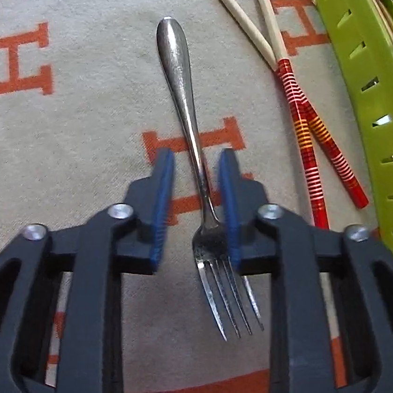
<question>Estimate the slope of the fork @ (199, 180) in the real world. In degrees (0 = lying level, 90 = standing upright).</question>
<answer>1 degree.</answer>
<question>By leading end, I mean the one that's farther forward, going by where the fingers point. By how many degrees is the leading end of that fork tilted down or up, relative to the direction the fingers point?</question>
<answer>54 degrees up.</answer>
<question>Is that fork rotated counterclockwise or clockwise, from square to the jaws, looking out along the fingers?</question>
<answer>Counterclockwise.</answer>
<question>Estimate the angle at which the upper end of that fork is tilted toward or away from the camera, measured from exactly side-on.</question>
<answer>0 degrees.</answer>
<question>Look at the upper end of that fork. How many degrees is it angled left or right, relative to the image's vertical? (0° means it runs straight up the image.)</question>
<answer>11 degrees left.</answer>
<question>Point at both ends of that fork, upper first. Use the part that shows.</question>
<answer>(169, 16) and (232, 339)</answer>
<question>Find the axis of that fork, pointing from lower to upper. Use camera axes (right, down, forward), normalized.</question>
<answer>x=-0.18, y=-0.98, z=-0.06</answer>
